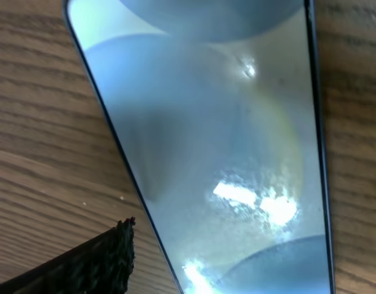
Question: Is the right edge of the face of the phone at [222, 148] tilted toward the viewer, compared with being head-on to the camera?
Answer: yes

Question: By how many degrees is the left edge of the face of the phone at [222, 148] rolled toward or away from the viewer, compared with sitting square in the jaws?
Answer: 5 deg away from the viewer

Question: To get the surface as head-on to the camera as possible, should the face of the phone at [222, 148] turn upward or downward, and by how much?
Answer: turn it 26 deg upward

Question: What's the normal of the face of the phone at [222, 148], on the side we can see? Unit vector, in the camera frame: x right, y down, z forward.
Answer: [-0.33, 0.42, -0.85]

